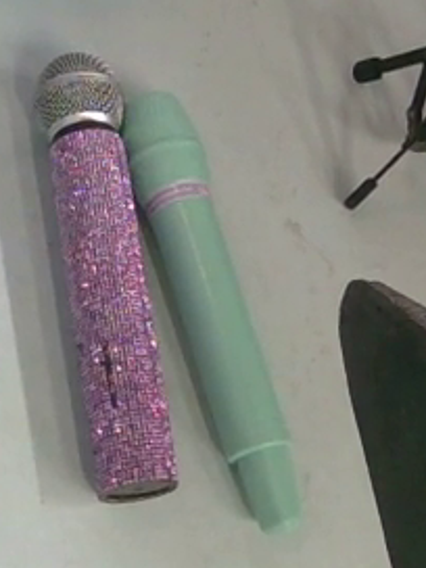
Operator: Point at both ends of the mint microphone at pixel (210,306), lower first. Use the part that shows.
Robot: (284,532) and (141,96)
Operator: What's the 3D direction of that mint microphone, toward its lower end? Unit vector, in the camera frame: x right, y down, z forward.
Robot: [0.30, 0.91, -0.30]
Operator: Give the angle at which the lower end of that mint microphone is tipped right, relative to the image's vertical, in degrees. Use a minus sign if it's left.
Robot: 18
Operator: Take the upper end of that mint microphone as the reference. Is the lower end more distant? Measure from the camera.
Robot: no
